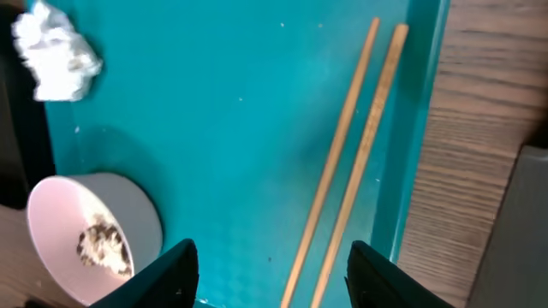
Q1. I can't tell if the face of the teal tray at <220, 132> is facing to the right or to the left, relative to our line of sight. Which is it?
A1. Left

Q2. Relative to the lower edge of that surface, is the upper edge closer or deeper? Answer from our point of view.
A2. Closer

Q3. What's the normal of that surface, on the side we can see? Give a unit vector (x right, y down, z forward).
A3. [-0.34, 0.25, -0.91]

